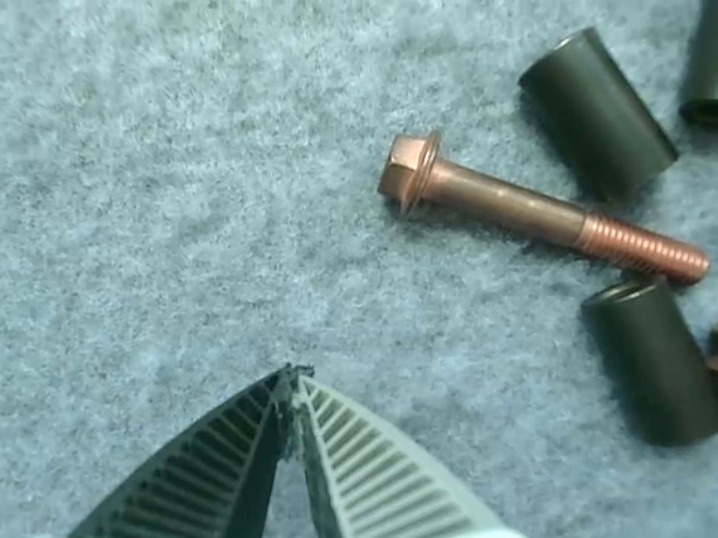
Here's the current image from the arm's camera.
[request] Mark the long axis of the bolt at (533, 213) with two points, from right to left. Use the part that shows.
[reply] (705, 272) and (385, 162)
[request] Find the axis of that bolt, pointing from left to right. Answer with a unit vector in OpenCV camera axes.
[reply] (0.94, 0.33, 0.02)
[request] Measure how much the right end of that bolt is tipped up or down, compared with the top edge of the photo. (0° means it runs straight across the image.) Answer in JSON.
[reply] {"direction": "down", "degrees": 19}
